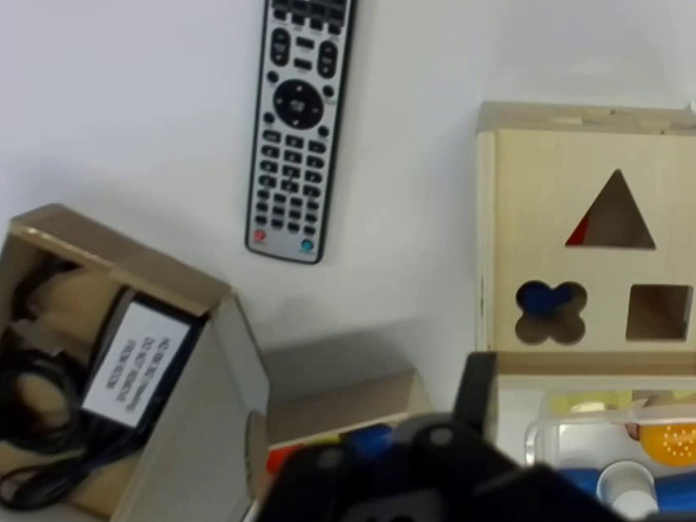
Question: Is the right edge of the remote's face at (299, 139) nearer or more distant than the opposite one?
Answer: nearer

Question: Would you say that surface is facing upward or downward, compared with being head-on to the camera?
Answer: down

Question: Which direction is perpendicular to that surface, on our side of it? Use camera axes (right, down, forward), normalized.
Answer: x=-0.17, y=0.33, z=-0.93

